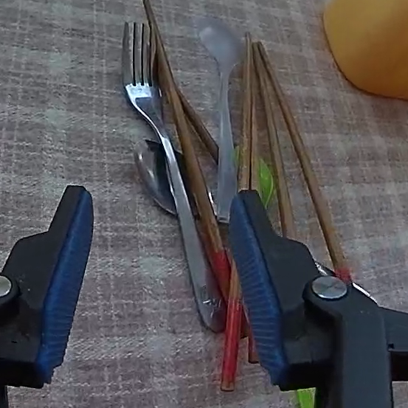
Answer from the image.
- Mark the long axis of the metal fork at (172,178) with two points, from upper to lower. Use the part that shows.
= (124,23) and (221,331)
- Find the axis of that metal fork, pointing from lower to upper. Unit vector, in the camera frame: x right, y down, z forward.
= x=-0.31, y=-0.93, z=0.21
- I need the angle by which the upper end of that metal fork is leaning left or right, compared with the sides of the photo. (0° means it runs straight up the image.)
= Left by 17°
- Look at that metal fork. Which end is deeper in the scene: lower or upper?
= The upper end
